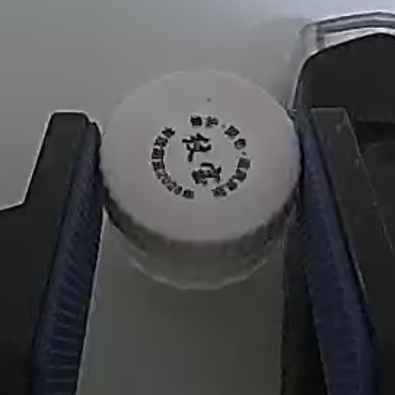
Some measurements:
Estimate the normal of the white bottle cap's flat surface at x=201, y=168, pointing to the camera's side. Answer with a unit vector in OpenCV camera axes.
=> [0.02, -0.38, -0.92]
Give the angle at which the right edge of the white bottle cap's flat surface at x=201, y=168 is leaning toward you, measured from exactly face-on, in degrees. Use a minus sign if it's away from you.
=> -2
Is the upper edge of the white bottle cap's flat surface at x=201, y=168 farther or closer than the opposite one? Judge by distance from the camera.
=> farther
